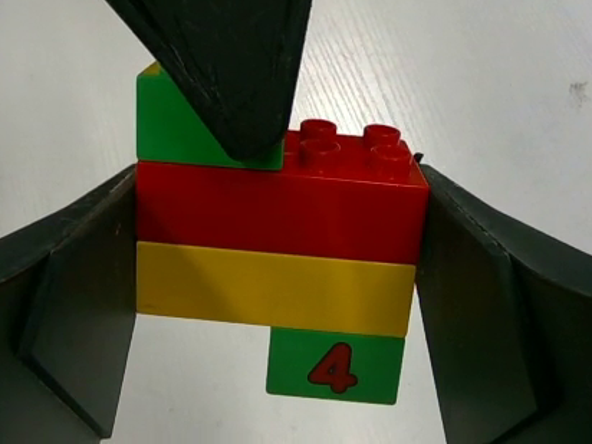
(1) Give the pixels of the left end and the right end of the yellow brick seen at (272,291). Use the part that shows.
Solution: (133,276) and (413,306)
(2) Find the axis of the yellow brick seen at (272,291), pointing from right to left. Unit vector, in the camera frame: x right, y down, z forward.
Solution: [-1.00, -0.09, 0.03]
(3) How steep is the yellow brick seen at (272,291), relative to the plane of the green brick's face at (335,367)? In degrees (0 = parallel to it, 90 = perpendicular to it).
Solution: 2°
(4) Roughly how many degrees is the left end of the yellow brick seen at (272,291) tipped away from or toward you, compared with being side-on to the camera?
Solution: 4° away
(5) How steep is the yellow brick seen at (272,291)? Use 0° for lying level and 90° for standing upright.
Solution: 4°
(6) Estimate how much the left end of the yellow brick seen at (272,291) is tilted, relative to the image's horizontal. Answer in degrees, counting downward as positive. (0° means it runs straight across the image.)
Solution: -6
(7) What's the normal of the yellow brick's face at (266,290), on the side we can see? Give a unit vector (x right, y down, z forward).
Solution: [-0.06, 0.40, -0.91]
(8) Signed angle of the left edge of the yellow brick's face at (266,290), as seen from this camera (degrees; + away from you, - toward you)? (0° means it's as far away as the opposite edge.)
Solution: 7
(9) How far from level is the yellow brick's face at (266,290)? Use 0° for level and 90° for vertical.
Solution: 36°
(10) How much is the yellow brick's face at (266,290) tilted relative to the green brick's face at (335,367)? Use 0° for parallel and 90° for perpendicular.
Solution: 2°
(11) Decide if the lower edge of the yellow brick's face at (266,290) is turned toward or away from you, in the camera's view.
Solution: away
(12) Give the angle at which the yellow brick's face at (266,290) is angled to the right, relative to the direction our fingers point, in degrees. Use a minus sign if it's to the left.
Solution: -6
